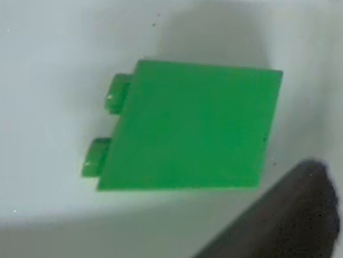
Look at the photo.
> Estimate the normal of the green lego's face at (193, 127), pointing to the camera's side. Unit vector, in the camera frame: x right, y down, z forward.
(-0.06, -0.05, -1.00)
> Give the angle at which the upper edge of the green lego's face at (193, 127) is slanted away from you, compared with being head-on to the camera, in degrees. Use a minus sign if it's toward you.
3
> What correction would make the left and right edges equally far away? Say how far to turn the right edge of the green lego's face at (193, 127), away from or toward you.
Turn it away from me by 2°.
